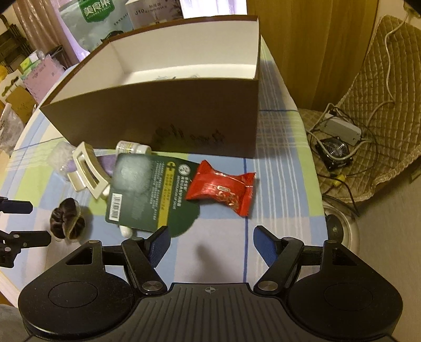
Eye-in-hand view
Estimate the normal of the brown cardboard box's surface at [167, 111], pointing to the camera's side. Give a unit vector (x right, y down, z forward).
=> (-0.20, 0.85, -0.48)
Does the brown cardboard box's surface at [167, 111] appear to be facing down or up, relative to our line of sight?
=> down
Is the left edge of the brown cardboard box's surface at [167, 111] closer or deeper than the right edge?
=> deeper
